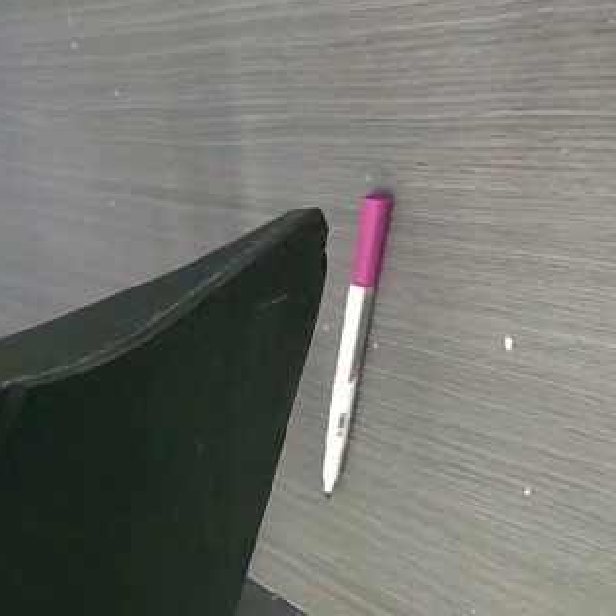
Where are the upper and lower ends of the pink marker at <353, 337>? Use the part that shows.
<378, 193> and <327, 495>
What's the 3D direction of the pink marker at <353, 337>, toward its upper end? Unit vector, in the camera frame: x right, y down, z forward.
[0.09, -0.82, -0.57]
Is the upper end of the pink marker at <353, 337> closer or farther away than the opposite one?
Closer.
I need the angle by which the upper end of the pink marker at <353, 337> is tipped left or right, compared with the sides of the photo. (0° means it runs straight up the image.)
10° right.
